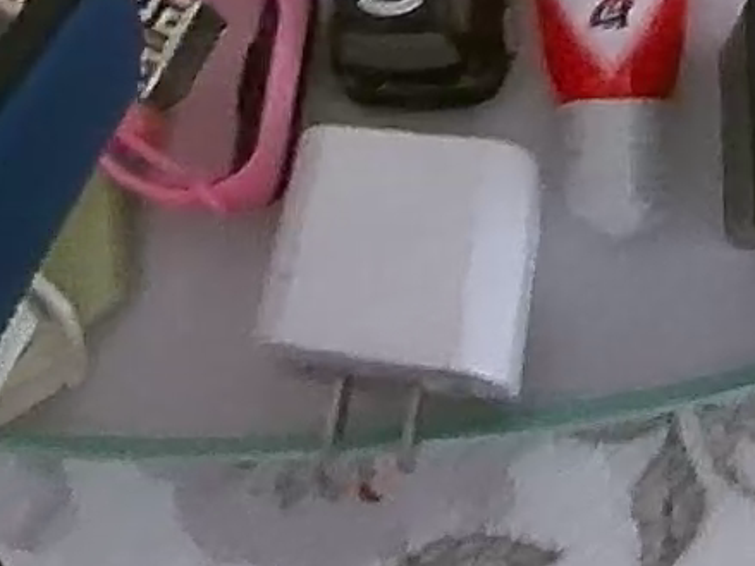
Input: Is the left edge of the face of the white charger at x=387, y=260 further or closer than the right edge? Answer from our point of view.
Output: further
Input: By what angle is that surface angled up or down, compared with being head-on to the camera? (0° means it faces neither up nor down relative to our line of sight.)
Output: 19 degrees up
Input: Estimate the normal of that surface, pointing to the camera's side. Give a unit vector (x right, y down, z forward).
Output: (-0.19, -0.31, -0.93)
